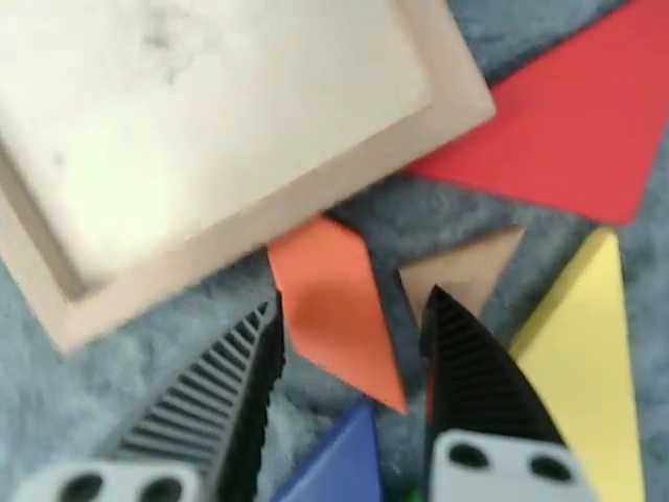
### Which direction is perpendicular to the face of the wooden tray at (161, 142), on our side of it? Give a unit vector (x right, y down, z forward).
x=-0.04, y=0.14, z=-0.99

